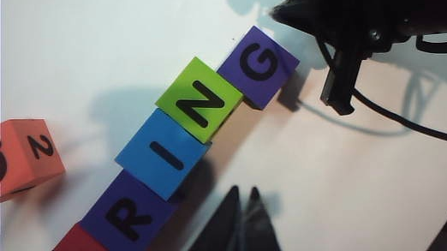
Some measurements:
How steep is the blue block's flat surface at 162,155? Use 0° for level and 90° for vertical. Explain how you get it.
Normal (right, down, forward): x=-0.08, y=0.02, z=-1.00
Up: x=-0.08, y=0.02, z=-1.00
Result: 0°.
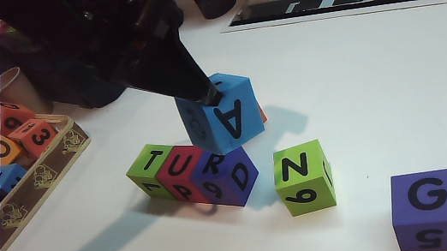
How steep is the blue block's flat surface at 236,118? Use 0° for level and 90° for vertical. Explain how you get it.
Normal (right, down, forward): x=0.59, y=0.15, z=-0.79
Up: x=-0.47, y=-0.68, z=-0.57
Result: 86°.
